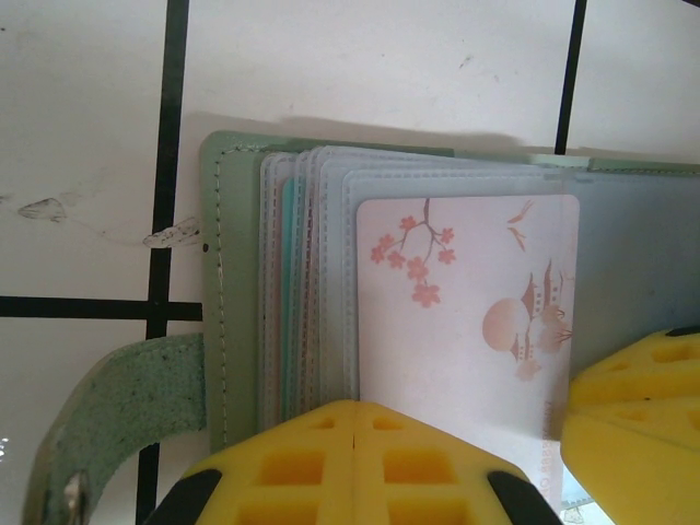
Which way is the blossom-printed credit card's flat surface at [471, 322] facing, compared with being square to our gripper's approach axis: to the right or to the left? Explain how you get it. Normal (right, down, forward): (0.33, 0.10, -0.94)
Fingers: (0.00, -0.44, 0.90)
Result: right
